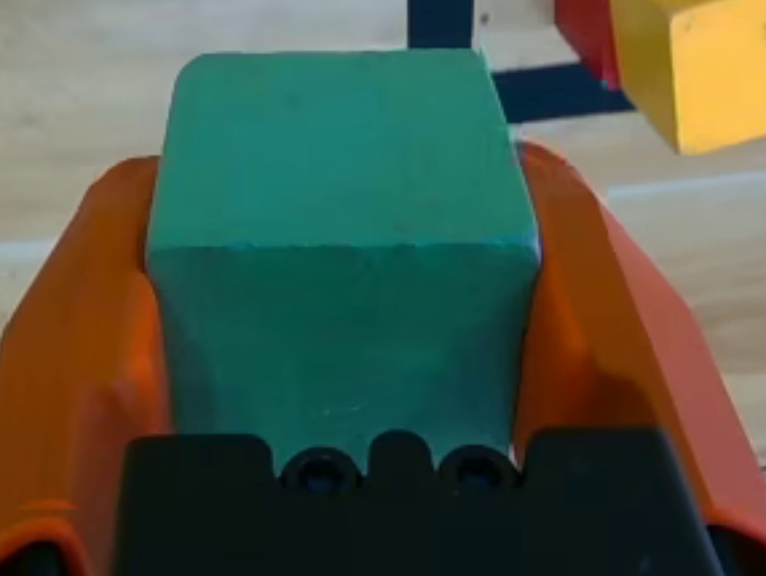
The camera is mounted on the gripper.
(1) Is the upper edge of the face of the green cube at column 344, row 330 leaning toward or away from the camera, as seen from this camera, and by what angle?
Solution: 43° toward the camera.
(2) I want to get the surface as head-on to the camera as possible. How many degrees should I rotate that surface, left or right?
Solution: Turn it 3° left.
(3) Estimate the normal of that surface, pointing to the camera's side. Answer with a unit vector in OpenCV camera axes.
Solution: [0.07, 0.65, -0.76]
